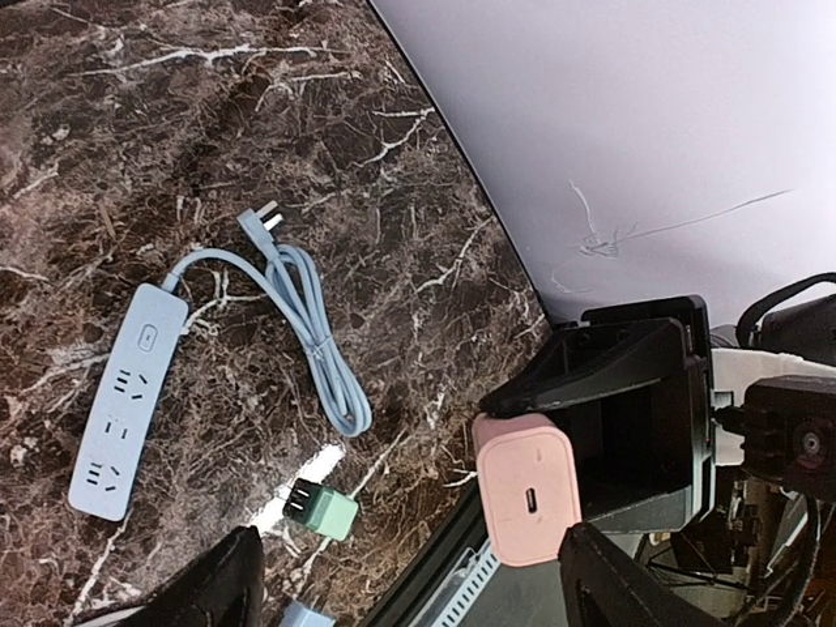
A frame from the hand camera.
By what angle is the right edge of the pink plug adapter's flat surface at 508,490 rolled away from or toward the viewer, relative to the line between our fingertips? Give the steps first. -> Normal (right, down, forward): (-0.11, -0.01, -0.99)
Line between the fingertips: (1.00, -0.02, 0.01)
Result: Toward by 7°.
